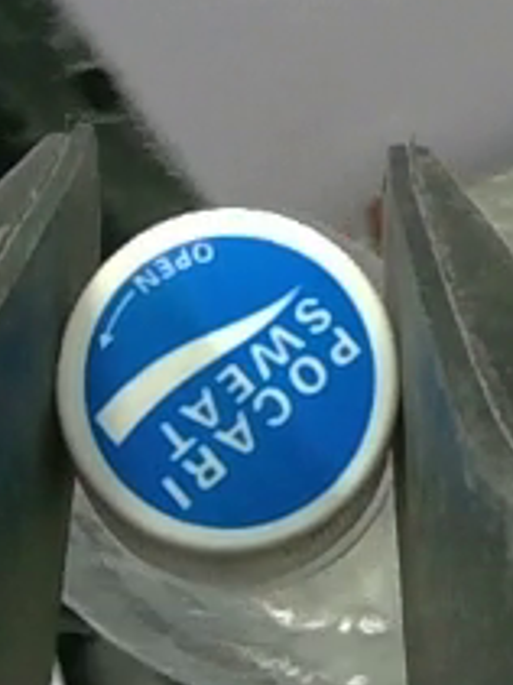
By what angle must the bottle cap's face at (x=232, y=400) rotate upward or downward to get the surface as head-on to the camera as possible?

turn it down by 3 degrees

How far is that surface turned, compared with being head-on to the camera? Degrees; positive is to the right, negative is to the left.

-8

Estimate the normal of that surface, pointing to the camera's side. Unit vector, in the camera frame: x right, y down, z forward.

(-0.11, -0.08, -0.99)

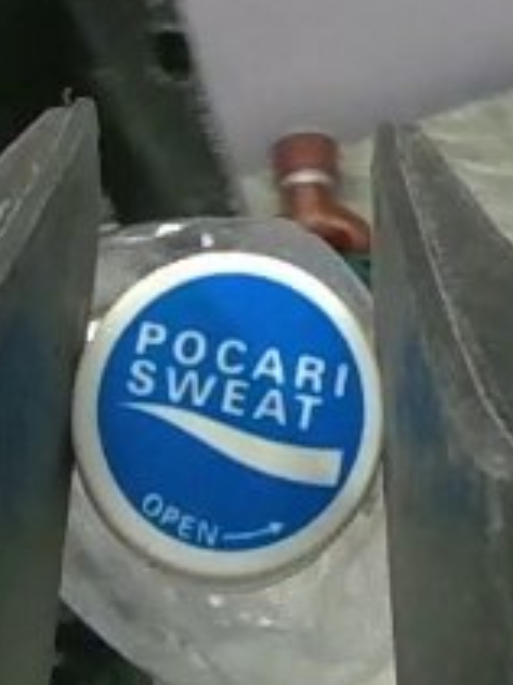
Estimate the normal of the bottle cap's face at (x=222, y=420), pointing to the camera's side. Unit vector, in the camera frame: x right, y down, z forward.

(-0.04, 0.02, -1.00)

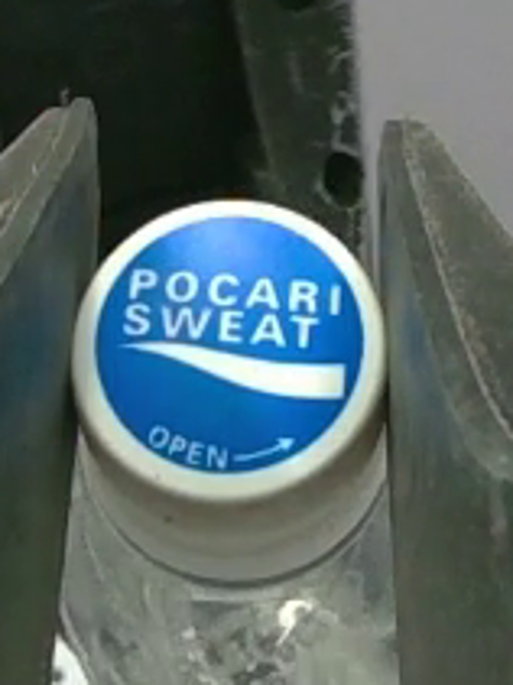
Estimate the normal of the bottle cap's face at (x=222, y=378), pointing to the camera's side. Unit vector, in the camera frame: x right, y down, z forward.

(-0.06, -0.31, -0.95)

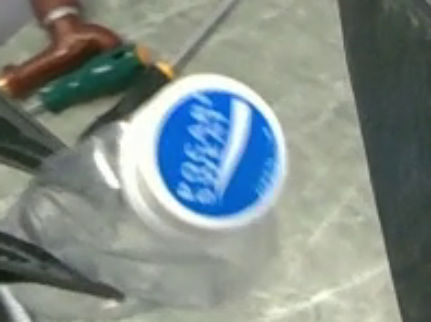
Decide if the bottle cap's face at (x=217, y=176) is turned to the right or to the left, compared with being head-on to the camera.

right

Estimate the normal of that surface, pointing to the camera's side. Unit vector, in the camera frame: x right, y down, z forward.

(0.28, 0.09, -0.96)

